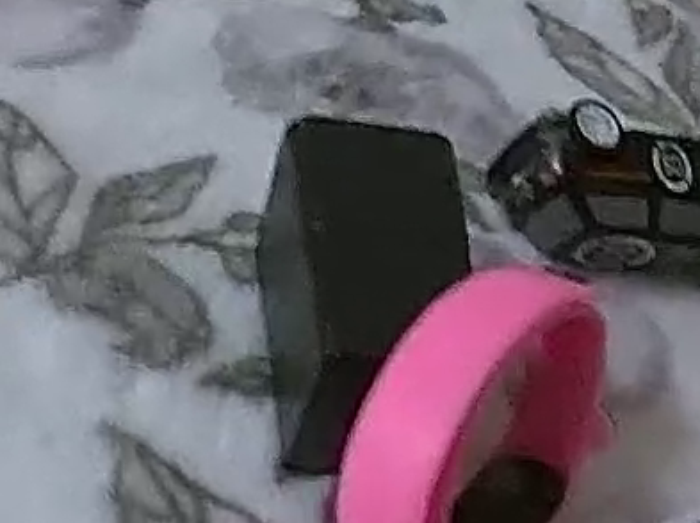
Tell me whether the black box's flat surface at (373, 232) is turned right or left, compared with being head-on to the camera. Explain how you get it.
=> Normal (right, down, forward): (0.22, -0.58, -0.78)
Result: right
